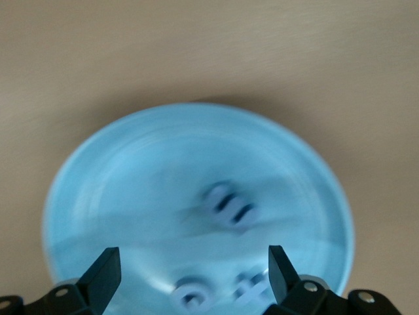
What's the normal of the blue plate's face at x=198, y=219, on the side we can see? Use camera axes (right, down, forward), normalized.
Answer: [-0.06, 0.28, -0.96]
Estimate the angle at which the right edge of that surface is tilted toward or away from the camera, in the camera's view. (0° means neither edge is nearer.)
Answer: Toward by 7°
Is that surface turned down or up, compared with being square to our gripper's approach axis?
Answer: Down
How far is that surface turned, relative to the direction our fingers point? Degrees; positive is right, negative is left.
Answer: -4
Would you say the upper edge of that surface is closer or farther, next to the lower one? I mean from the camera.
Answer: Closer
